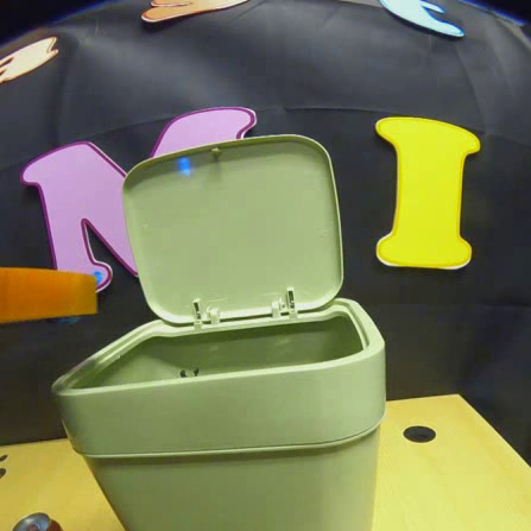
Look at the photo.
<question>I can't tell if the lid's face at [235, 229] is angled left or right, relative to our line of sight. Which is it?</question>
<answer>left</answer>
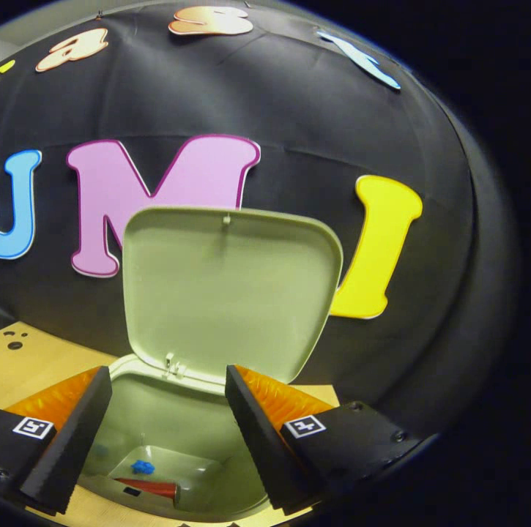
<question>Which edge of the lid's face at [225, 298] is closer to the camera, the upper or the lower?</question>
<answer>upper</answer>
